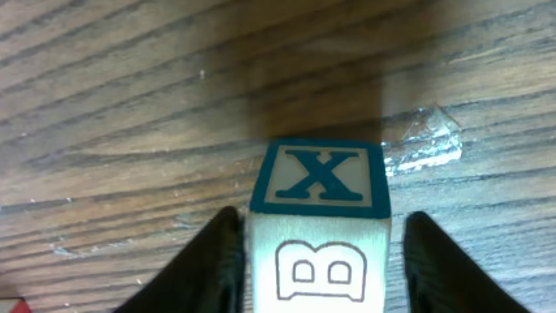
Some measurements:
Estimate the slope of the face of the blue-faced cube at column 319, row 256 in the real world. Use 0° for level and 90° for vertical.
7°.
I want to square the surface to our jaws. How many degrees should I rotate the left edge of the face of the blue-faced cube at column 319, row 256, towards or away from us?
Turn it towards us by 1°.
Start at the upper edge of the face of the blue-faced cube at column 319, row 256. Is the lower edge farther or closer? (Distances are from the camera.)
Farther.
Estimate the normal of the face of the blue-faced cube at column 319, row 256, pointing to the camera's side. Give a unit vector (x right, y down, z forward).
(-0.16, 0.42, -0.90)
